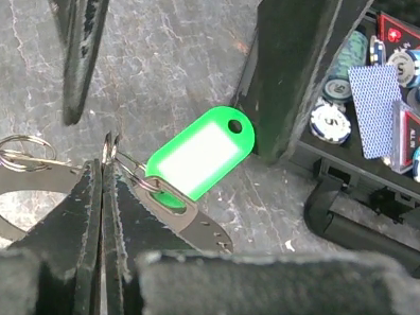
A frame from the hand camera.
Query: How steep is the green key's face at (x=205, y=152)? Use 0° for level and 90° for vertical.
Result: 5 degrees.
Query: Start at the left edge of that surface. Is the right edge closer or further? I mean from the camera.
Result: Further.
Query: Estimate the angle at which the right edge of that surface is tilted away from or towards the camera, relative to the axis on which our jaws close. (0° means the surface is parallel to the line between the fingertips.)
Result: Away by 9 degrees.
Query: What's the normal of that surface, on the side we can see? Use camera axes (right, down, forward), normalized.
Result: (0.36, -0.32, -0.88)
